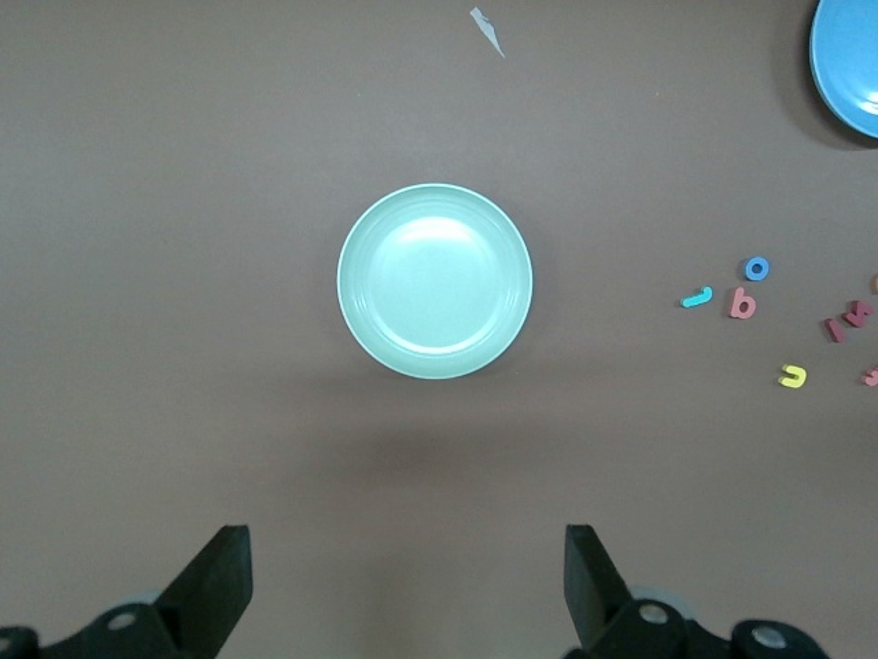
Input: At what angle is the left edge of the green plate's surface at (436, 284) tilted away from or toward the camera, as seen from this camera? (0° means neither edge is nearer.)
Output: 0 degrees
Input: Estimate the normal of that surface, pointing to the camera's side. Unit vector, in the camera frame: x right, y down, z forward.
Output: x=0.00, y=0.14, z=-0.99
